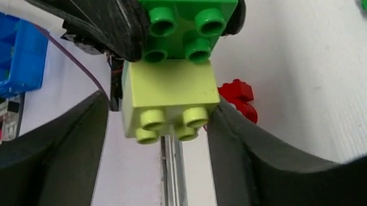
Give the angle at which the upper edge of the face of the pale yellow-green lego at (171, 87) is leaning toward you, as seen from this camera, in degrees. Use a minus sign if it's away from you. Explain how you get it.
Normal (right, down, forward): (0.24, -0.29, -0.93)
Result: -20
